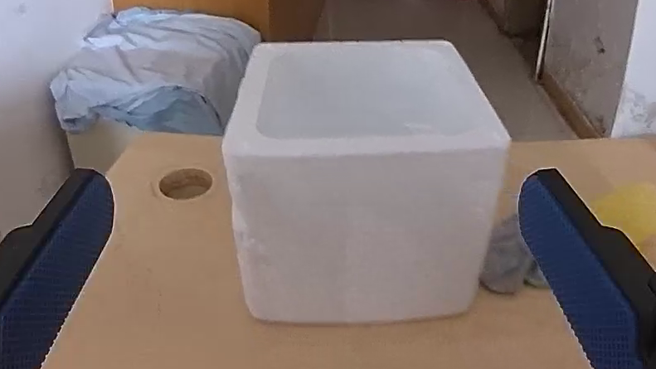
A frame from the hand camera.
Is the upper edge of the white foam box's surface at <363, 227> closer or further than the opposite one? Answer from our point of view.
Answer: Closer.
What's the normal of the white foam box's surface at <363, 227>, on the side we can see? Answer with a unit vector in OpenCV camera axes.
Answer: (-0.01, 0.59, -0.81)
